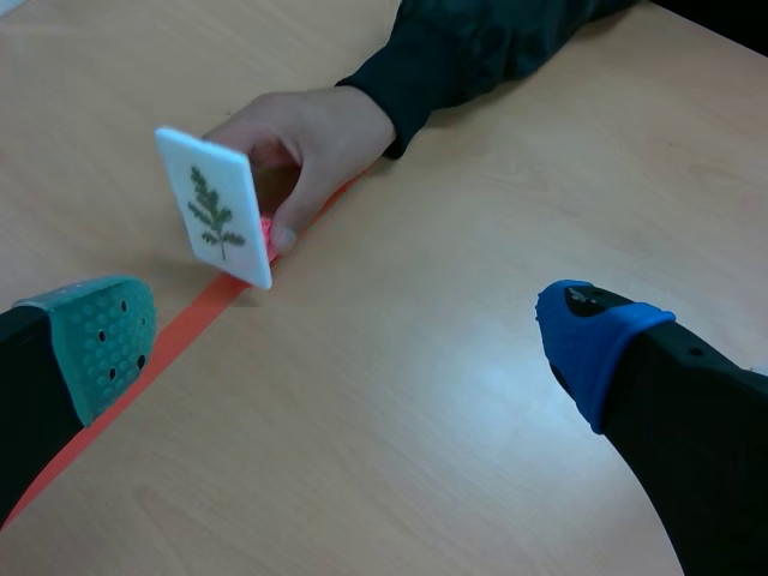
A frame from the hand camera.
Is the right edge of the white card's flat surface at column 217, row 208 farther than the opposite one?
no
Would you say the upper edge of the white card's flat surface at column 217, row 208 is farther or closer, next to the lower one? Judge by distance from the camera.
closer
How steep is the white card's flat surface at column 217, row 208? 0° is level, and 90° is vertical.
74°
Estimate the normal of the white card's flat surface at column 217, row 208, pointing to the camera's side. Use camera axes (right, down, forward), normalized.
[-0.43, 0.65, -0.62]
